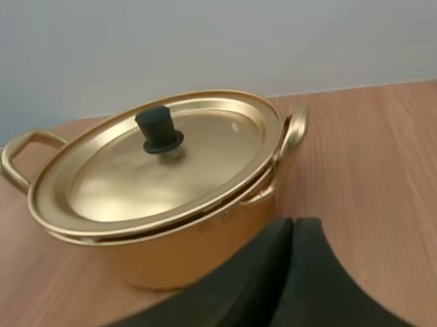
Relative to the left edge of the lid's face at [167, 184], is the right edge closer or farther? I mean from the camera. closer
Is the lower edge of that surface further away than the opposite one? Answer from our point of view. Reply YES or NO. NO
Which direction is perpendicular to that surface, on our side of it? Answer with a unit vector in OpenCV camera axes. [-0.28, -0.81, -0.51]
